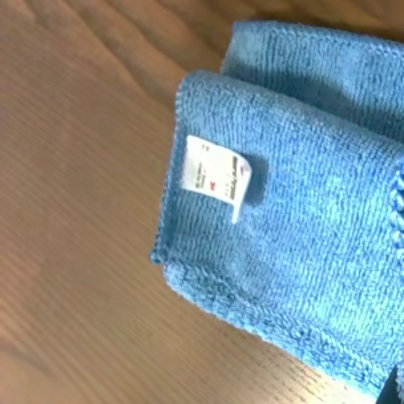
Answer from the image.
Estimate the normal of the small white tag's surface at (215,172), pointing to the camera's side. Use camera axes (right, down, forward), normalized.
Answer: x=-0.67, y=0.17, z=-0.73
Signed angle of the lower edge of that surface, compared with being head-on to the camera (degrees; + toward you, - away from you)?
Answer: -9
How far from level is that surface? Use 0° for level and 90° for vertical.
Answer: 7 degrees
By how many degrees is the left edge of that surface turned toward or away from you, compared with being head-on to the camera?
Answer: away from me by 41 degrees
